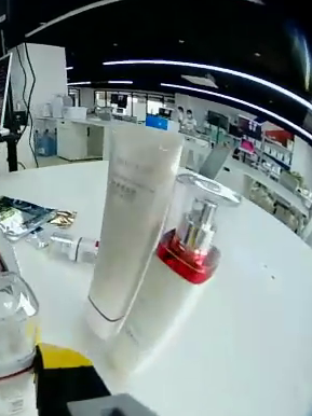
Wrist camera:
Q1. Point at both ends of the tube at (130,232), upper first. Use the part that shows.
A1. (149,125) and (93,334)

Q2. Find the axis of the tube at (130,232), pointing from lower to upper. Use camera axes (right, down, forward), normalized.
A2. [0.27, -0.92, -0.29]

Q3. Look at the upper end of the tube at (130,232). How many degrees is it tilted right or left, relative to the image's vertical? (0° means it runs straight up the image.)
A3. Right by 15°

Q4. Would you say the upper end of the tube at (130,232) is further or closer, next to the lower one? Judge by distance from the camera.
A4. Closer

